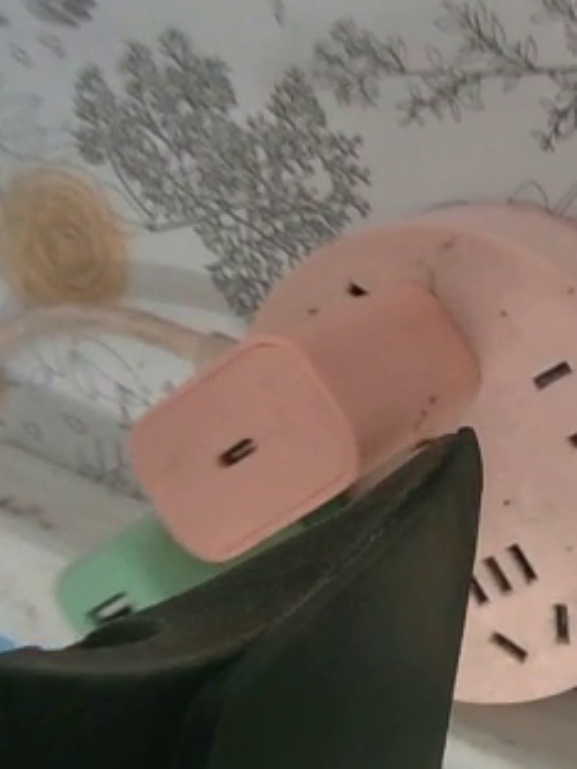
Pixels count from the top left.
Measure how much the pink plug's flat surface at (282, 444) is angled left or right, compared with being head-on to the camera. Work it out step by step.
Normal (right, down, forward): (-0.58, 0.24, -0.78)
Result: Left by 38°
